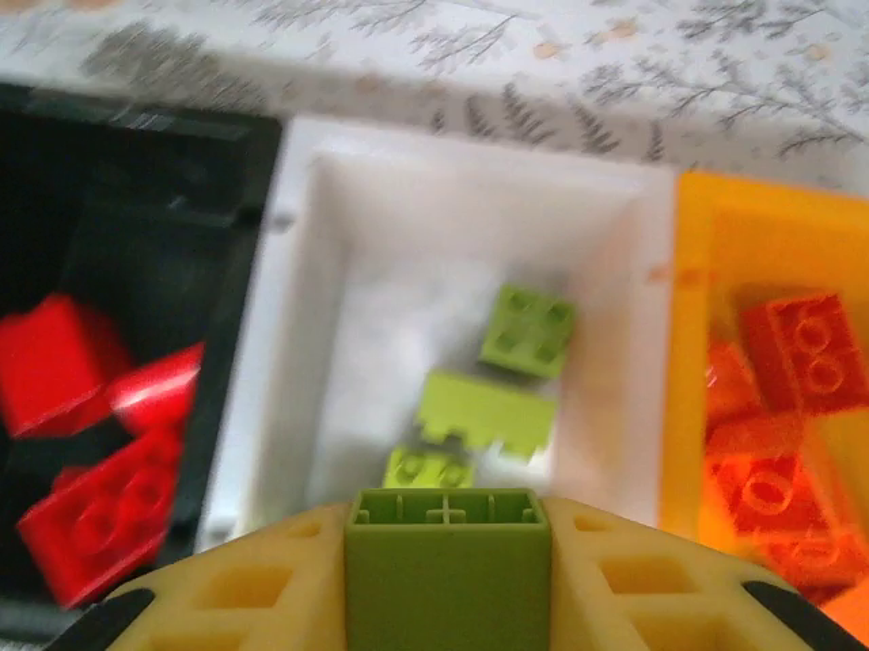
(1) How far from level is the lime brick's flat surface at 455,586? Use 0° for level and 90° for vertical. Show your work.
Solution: Normal (right, down, forward): (0.03, 0.07, -1.00)
Up: (0.02, -0.21, -0.98)
Result: 16°
